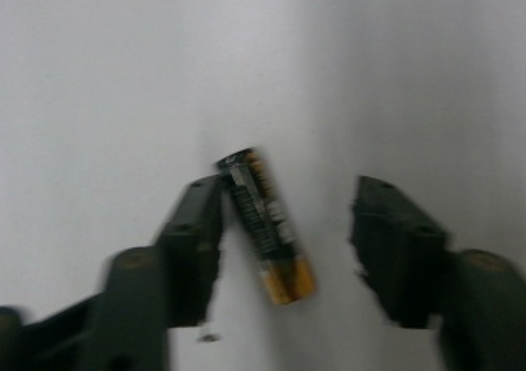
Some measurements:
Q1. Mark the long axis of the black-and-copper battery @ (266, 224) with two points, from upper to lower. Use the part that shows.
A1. (237, 152) and (298, 299)

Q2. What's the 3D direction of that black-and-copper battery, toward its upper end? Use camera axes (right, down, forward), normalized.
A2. [-0.38, -0.92, 0.02]

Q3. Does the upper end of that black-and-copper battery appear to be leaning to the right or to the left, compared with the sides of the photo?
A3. left

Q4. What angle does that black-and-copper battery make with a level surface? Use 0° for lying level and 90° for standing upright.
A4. 3 degrees

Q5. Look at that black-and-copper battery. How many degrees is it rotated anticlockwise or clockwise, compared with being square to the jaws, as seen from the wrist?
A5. anticlockwise by 24 degrees

